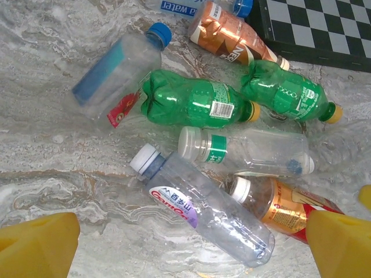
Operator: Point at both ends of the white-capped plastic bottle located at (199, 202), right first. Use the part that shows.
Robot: (268, 260) and (138, 152)
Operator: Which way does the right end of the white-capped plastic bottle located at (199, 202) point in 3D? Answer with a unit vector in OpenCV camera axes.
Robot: [0.76, 0.65, 0.07]
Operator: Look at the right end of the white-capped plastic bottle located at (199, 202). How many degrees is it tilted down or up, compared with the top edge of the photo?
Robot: 40° down.
